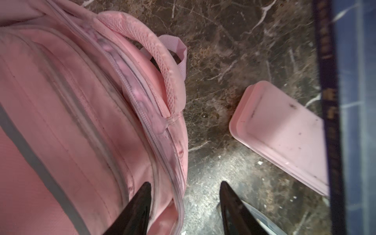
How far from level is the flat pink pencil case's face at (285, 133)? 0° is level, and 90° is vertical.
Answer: 1°
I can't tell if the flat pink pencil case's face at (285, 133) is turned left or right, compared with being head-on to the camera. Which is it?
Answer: right
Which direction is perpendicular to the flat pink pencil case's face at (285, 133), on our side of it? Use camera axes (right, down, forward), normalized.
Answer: [0.16, -0.05, -0.99]
